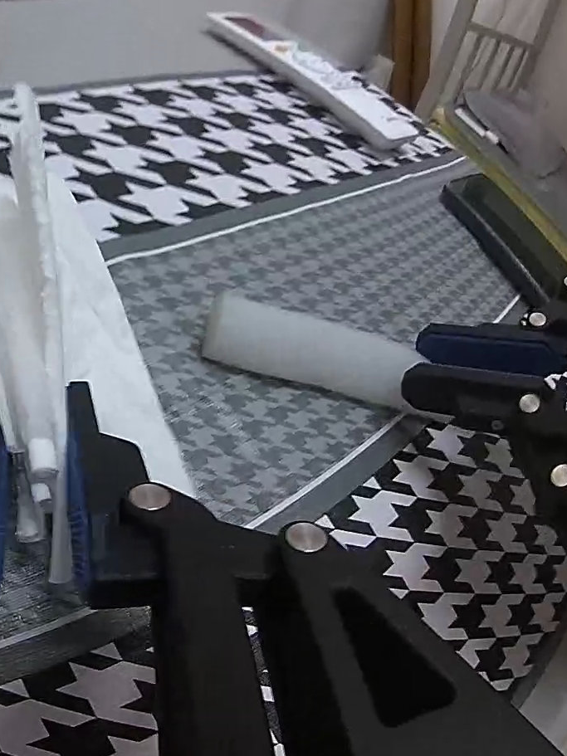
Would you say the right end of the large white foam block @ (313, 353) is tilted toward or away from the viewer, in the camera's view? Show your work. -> Ends: right (417, 384); left (207, 322)
Axis, left to right (right, down, forward): x=0.92, y=0.27, z=0.27
Result: away
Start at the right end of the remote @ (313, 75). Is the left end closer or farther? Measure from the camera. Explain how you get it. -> Ends: left (208, 13); right (411, 147)
Axis, right to left (right, down, forward): x=-0.65, y=-0.75, z=0.15
Result: farther
